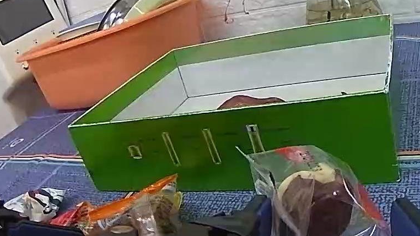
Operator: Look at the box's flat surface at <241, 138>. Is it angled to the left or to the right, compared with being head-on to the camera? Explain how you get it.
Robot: Normal (right, down, forward): (-0.39, 0.49, -0.78)
Result: left
